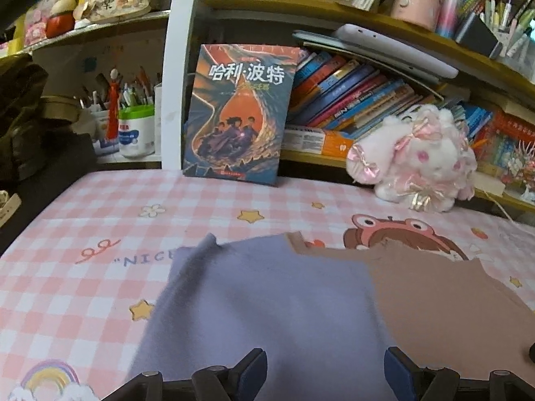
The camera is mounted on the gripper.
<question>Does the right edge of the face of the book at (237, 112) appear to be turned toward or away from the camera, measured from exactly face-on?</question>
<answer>Toward the camera</answer>
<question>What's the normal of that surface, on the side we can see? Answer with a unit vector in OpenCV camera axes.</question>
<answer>(-0.19, 0.21, -0.96)</answer>
